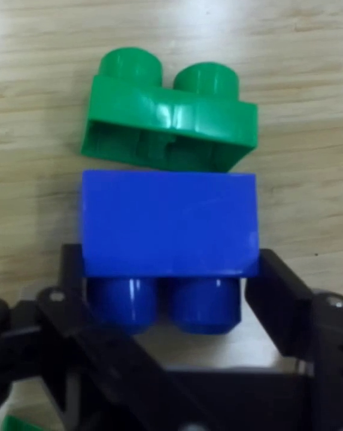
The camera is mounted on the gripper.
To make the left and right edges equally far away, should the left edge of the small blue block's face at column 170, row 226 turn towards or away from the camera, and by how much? Turn it away from the camera by 17 degrees.
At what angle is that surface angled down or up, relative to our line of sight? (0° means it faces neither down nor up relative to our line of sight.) Up by 4 degrees.
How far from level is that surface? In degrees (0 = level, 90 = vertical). 3 degrees.
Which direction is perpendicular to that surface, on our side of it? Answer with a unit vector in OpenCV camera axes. (0.29, -0.09, -0.95)
